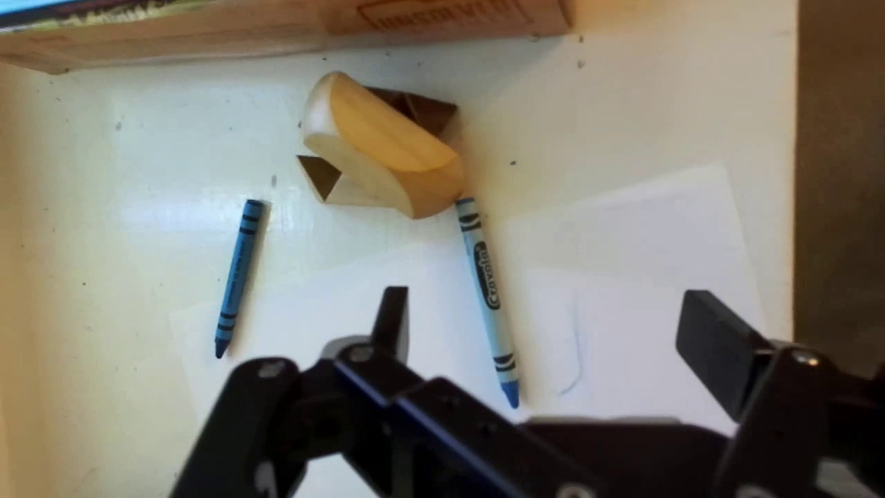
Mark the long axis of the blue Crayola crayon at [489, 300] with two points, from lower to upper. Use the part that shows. [515, 407] and [464, 197]
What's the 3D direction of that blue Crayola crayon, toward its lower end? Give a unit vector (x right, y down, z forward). (0.24, 0.97, 0.00)
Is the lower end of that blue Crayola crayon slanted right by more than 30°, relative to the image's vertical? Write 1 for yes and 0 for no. 0
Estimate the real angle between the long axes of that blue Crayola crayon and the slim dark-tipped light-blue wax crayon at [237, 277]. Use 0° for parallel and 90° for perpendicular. 32°.
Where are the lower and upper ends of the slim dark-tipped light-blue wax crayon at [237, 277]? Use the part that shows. [218, 358] and [255, 200]
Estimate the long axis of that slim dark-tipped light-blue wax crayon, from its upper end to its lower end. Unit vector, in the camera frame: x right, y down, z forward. (-0.28, 0.95, 0.16)
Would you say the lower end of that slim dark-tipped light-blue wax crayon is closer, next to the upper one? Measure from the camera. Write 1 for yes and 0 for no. 0
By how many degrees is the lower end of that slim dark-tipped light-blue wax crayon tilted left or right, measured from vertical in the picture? 13° left.
